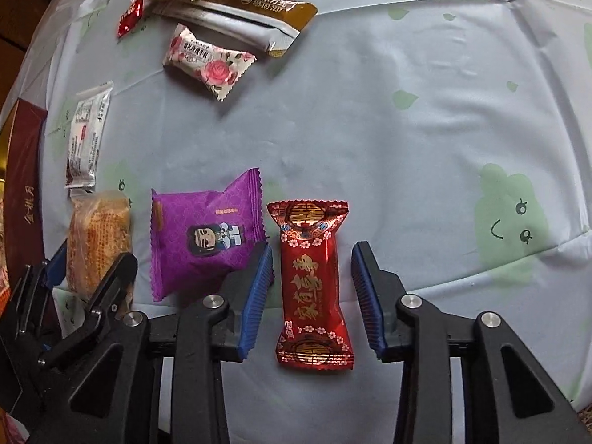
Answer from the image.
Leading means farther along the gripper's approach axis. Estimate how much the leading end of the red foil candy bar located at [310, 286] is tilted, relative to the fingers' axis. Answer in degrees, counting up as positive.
64
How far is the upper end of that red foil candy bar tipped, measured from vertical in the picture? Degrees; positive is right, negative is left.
-2
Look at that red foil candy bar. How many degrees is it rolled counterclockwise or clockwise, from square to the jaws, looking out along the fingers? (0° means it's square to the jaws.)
2° counterclockwise.
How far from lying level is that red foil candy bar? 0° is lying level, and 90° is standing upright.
0°.
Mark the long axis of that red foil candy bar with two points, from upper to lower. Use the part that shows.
[307, 199] and [314, 373]
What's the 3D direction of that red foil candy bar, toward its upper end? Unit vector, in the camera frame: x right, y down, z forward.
x=-0.03, y=-1.00, z=0.04
